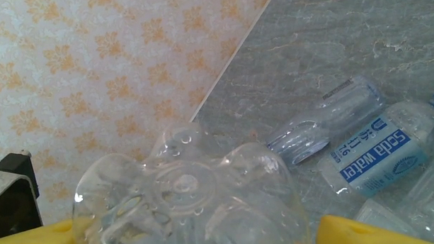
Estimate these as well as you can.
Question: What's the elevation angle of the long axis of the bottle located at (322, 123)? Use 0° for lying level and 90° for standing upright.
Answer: 2°

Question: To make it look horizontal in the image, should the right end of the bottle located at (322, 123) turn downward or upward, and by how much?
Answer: Turn it downward by 36°

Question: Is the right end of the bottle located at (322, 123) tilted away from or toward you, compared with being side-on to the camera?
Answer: Toward me

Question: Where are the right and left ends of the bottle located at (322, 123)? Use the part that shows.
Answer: (374, 85) and (276, 157)

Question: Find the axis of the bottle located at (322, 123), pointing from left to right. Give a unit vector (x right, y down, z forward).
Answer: (0.67, -0.61, -0.41)

